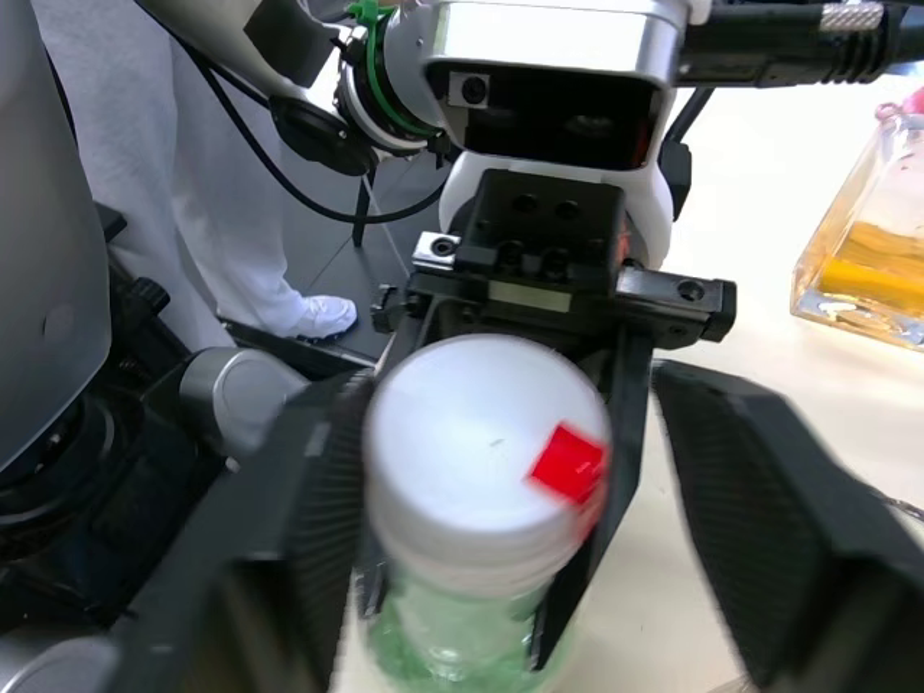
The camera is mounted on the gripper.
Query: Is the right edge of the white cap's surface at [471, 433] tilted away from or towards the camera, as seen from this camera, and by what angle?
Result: Away from the camera by 6°
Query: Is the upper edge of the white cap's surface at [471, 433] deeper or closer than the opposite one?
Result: Deeper
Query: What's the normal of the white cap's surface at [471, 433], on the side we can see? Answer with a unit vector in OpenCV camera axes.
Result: [0.08, -0.64, -0.76]
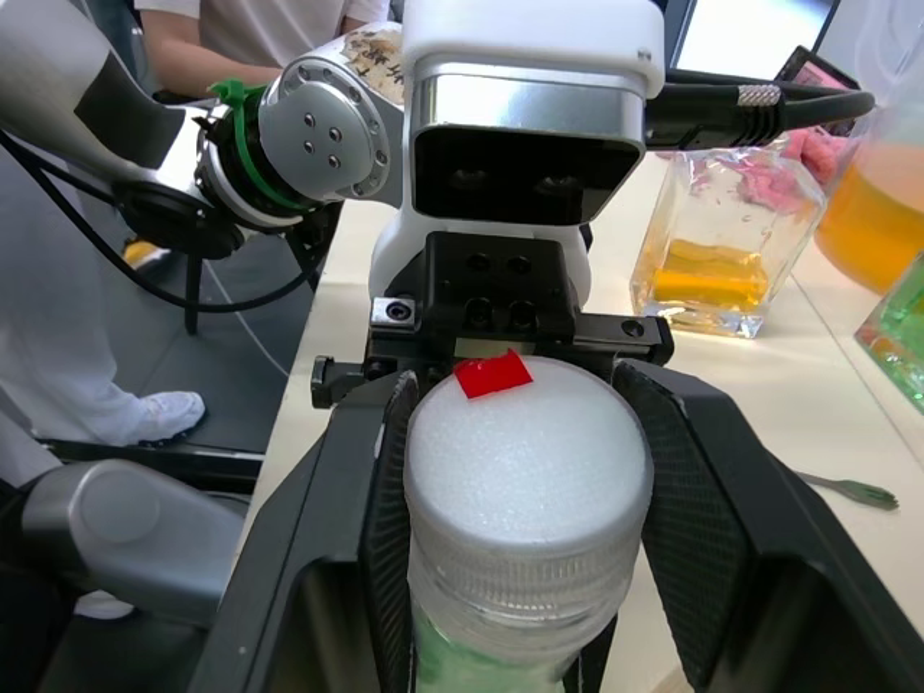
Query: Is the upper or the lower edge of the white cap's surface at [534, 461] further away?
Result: The upper edge
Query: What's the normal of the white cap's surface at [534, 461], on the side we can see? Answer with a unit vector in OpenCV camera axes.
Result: [-0.03, -0.75, -0.66]
